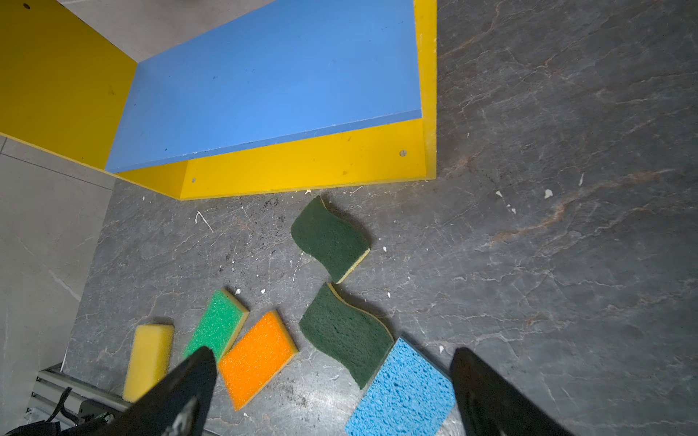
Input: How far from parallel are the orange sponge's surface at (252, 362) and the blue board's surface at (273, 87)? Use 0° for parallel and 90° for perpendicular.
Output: 0 degrees
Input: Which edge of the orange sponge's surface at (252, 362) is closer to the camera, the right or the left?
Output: right
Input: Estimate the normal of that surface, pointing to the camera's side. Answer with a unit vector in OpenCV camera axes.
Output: [-0.33, -0.26, -0.91]
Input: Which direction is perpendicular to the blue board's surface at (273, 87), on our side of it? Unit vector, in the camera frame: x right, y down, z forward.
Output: [-0.33, -0.26, -0.91]
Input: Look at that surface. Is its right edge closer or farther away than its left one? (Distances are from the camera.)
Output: closer
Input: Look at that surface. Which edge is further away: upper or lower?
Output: upper
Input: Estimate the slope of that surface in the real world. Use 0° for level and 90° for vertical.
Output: 0 degrees
